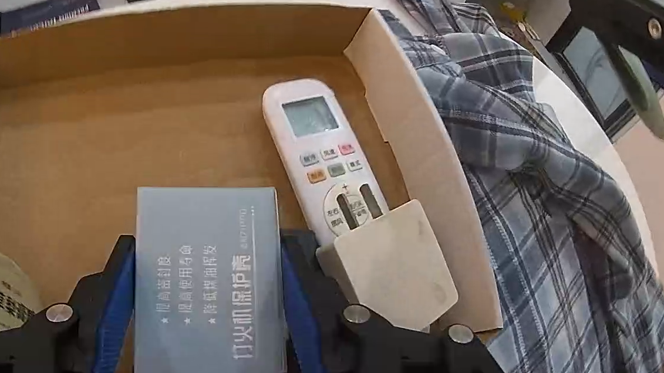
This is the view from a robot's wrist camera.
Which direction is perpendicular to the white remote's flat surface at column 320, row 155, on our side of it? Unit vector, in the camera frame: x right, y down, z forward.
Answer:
[0.35, -0.37, -0.86]
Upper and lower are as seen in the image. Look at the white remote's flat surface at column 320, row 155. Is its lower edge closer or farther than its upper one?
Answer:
closer
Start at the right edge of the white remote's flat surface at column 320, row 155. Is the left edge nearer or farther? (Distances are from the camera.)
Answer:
nearer
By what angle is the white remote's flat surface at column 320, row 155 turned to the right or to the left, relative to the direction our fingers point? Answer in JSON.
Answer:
{"direction": "right", "degrees": 3}
